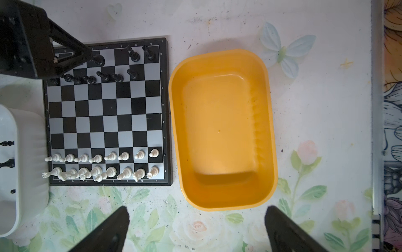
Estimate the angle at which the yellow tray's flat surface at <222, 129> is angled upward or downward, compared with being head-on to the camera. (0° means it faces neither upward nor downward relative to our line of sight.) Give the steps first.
Normal (right, down, forward): x=-0.04, y=0.00, z=-1.00
Result: 1 degree downward.
